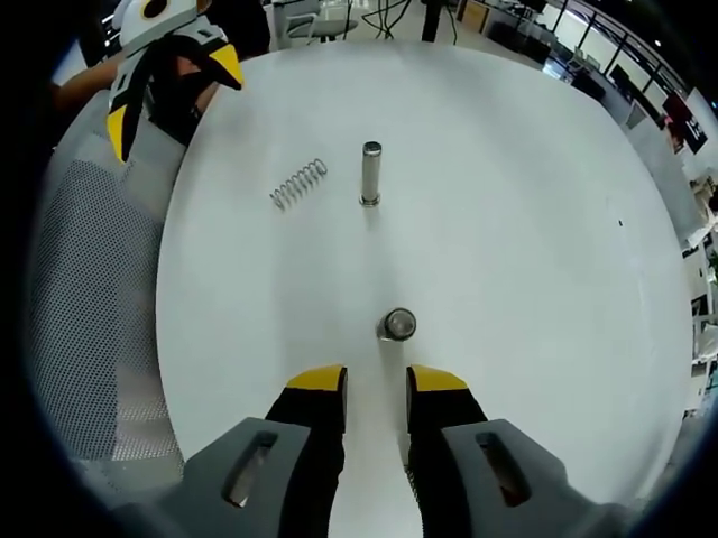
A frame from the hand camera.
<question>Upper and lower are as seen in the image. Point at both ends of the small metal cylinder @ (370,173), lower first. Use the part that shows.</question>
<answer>(369,205) and (372,141)</answer>
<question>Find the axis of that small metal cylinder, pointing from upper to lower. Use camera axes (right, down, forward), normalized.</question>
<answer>[0.01, 0.29, 0.96]</answer>
